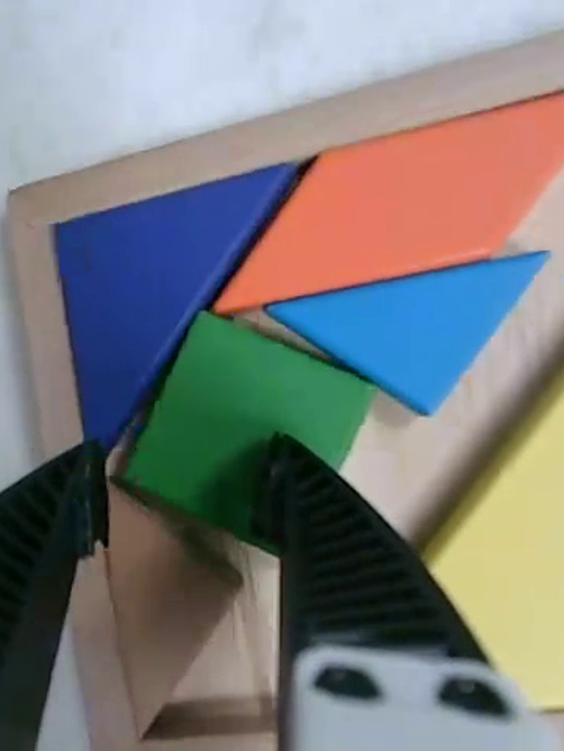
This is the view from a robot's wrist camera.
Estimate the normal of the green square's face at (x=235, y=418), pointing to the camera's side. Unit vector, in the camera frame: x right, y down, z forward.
(-0.03, -0.04, -1.00)
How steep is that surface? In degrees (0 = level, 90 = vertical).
3°
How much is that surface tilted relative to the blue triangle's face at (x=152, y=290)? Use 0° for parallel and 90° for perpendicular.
2°
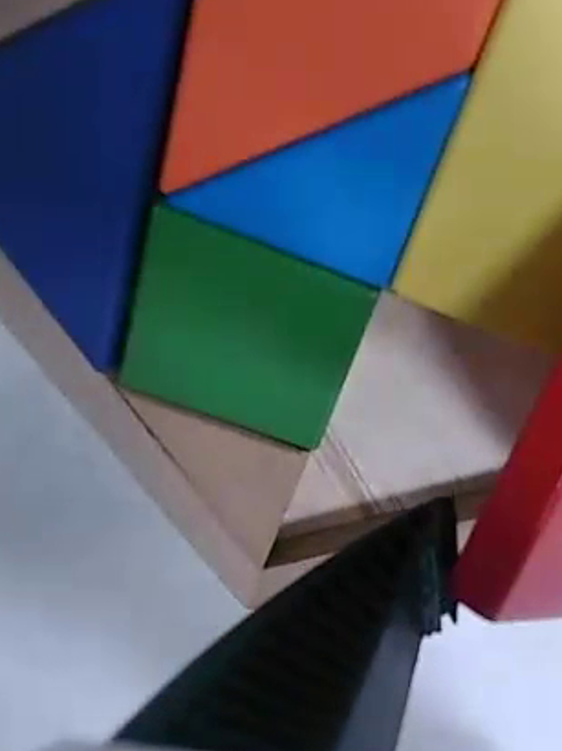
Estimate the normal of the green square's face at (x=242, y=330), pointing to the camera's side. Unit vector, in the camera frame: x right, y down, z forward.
(-0.24, 0.60, -0.77)
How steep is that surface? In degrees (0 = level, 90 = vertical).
1°
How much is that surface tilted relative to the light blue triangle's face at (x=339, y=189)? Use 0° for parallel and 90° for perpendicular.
1°
